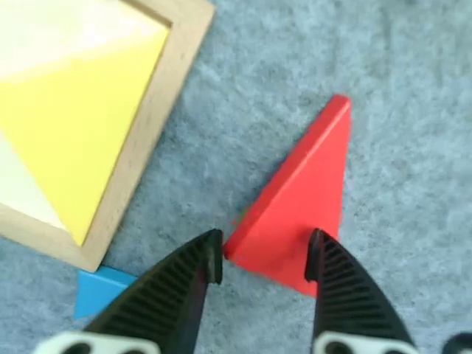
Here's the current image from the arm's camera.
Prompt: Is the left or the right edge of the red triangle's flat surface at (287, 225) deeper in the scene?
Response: Right.

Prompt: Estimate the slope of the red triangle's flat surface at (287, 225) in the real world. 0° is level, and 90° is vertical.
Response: 16 degrees.

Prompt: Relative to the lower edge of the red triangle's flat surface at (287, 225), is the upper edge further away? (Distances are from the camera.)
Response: No.

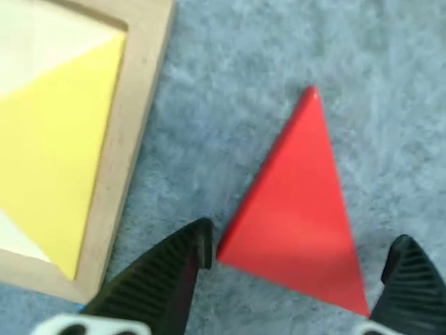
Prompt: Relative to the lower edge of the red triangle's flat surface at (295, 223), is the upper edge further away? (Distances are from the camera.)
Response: No.

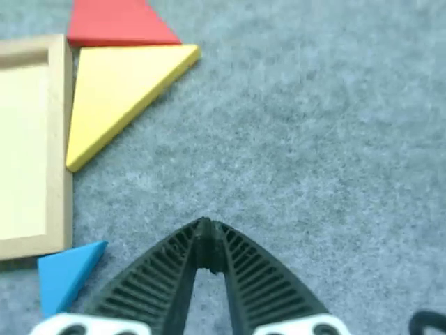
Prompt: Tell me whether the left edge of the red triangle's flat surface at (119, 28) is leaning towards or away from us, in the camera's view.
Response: Away.

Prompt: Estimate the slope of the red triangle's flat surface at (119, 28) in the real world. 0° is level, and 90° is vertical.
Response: 2 degrees.

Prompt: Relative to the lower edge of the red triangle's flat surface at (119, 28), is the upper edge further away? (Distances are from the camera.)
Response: Yes.

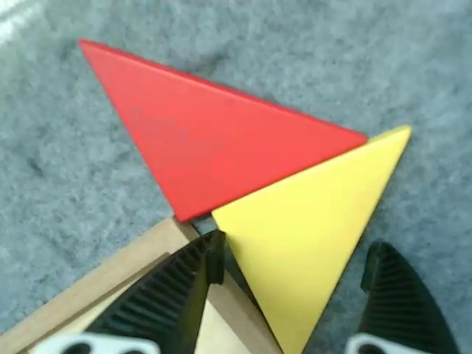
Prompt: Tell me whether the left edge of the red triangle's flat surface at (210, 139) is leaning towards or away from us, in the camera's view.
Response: Away.

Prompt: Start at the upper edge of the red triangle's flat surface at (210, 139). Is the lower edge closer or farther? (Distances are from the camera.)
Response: Farther.

